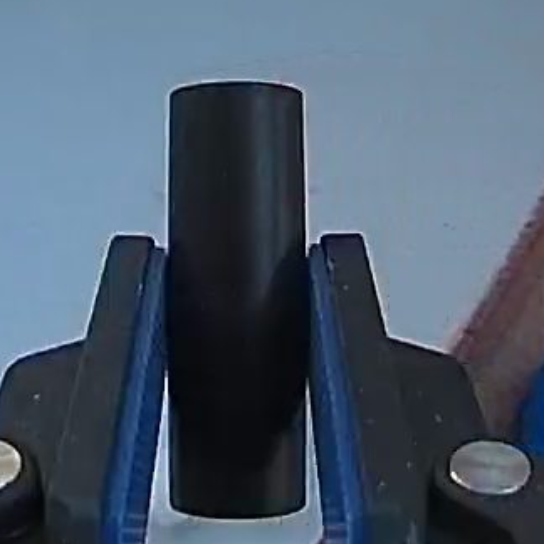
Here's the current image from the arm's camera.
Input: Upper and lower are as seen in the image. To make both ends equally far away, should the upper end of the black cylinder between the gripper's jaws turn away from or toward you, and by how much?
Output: Turn it away from me by 5°
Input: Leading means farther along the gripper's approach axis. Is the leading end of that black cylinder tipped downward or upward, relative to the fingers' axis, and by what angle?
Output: Up by 64°
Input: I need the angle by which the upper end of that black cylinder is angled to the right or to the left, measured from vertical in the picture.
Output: Left by 2°
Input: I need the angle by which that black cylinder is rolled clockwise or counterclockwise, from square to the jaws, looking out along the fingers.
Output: CCW by 2°
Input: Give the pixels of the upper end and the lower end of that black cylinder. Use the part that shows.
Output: column 229, row 81 and column 241, row 519
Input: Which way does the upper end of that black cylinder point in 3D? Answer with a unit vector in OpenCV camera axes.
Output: [-0.03, -1.00, -0.06]
